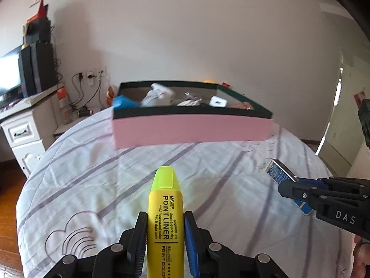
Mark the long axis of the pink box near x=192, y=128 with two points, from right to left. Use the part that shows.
x=272, y=129 and x=112, y=135
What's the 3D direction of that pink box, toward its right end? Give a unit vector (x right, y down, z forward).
x=0.96, y=-0.07, z=0.29
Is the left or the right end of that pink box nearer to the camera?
left
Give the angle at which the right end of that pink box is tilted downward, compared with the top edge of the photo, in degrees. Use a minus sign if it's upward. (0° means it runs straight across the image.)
-2
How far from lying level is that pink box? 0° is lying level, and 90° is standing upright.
1°
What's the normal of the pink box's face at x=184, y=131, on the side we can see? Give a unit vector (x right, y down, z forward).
x=0.29, y=0.44, z=-0.85
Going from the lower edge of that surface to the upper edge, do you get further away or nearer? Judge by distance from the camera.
nearer
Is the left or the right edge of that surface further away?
right
